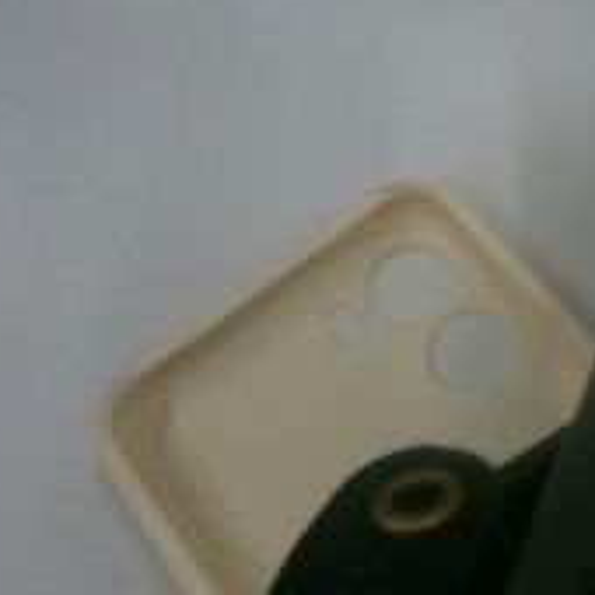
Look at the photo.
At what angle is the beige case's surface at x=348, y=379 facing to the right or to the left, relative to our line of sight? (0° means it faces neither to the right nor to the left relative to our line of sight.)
left by 12°

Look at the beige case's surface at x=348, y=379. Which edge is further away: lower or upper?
upper

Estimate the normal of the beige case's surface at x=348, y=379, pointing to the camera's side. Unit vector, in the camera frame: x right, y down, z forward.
[-0.26, -0.28, -0.92]

